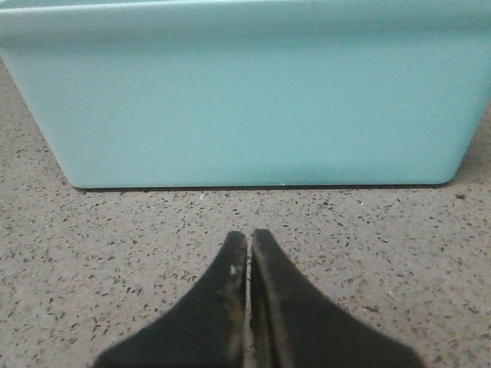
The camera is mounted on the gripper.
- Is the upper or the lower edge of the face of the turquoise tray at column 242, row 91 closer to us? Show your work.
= Normal (right, down, forward): [-0.05, 0.69, -0.72]
Result: Upper
